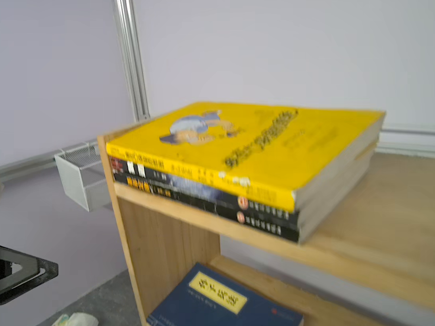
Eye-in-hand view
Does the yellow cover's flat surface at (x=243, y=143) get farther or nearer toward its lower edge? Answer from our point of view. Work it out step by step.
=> Normal (right, down, forward): (-0.09, -0.91, -0.40)
Result: nearer
